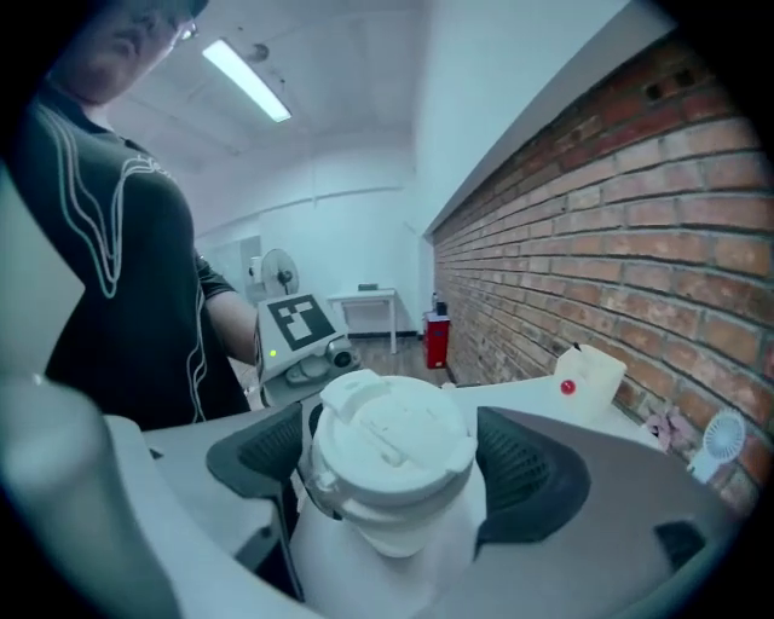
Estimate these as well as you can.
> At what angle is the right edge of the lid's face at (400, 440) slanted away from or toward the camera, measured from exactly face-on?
0°
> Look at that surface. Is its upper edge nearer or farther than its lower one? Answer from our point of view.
farther
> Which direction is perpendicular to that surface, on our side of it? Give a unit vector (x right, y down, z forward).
x=-0.05, y=-0.94, z=-0.34
